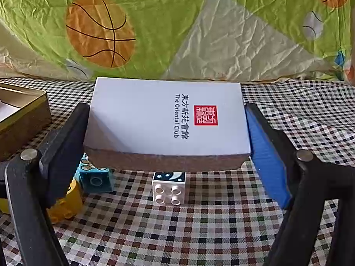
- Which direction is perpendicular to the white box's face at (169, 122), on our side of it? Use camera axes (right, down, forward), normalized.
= (0.04, -0.39, -0.92)
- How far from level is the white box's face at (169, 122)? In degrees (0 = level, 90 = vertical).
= 35 deg.
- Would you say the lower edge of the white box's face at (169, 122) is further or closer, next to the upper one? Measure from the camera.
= Closer.
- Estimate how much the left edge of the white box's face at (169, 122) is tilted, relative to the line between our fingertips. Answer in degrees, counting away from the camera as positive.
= 0
